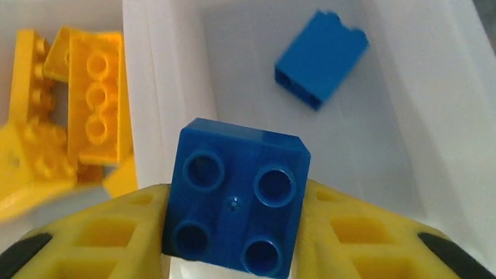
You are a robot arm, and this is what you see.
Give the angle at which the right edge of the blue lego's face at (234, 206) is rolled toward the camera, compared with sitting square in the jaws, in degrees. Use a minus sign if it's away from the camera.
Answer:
7
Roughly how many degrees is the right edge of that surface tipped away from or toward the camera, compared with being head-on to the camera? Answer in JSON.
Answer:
{"direction": "toward", "degrees": 7}
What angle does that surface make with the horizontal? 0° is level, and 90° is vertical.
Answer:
11 degrees.
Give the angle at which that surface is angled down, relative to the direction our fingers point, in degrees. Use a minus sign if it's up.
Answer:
-30
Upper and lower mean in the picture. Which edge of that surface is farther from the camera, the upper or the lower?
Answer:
Lower.
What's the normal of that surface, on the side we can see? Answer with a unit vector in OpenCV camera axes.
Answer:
[-0.07, 0.12, -0.99]
